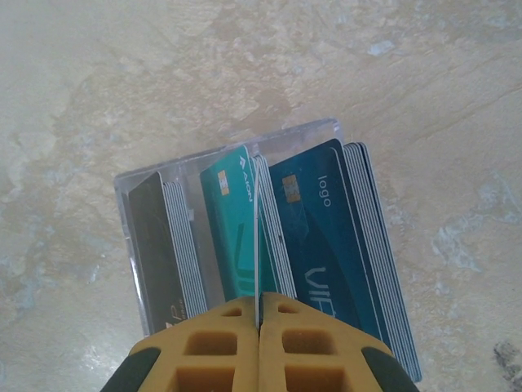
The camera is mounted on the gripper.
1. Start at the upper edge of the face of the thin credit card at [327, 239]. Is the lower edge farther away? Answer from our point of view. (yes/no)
Yes
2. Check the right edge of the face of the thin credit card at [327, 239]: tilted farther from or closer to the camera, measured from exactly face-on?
Closer to the camera
